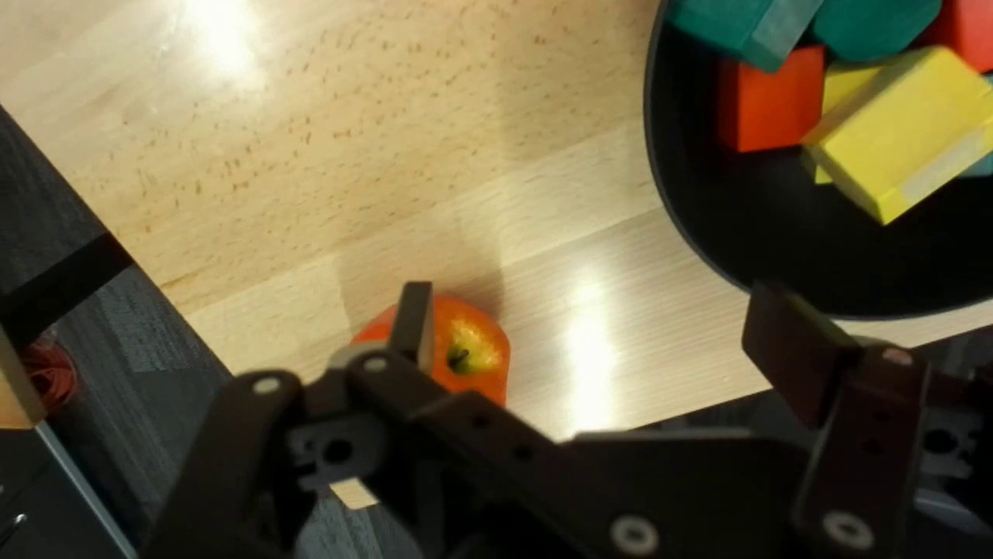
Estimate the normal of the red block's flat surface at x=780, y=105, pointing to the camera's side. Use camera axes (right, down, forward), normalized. (-0.05, 0.47, -0.88)
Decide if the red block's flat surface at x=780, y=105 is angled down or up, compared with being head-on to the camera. Down.
